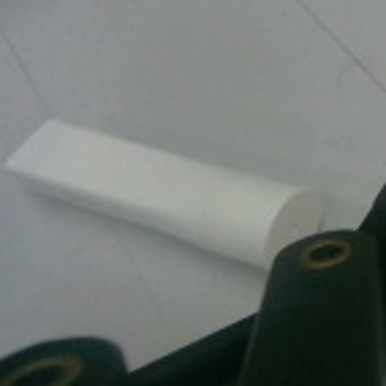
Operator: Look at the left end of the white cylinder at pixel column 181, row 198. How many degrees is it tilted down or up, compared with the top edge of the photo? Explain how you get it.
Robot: Ends: left column 15, row 150; right column 314, row 236
Result: 16° up.
